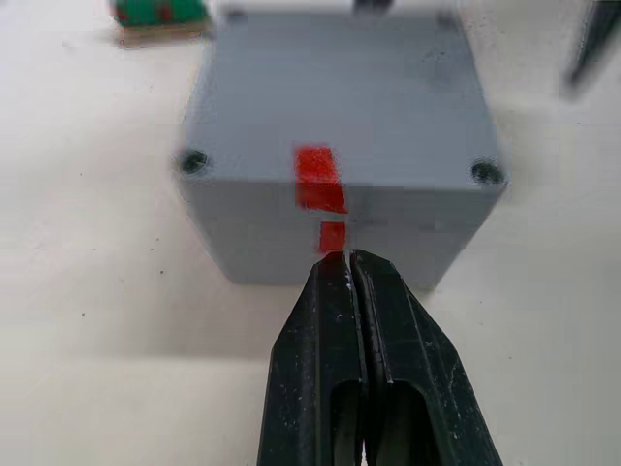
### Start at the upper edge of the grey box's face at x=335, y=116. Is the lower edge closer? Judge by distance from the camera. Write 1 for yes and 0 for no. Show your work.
Normal (right, down, forward): [0.00, -0.52, -0.86]
Result: 1

